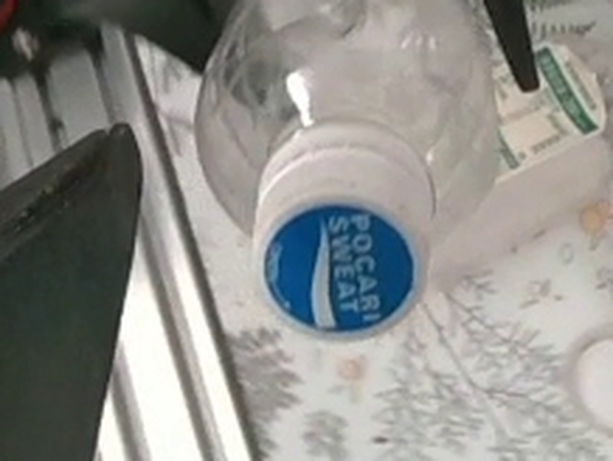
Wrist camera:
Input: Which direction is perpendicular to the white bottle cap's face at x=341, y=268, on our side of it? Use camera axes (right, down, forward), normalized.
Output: x=-0.08, y=0.46, z=-0.89
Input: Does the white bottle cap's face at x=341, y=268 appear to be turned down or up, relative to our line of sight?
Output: Down
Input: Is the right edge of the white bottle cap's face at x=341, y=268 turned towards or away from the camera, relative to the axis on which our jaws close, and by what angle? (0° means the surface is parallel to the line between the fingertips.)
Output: 0 degrees
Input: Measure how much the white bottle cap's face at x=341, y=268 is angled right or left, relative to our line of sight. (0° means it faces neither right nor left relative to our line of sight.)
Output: Left by 3 degrees
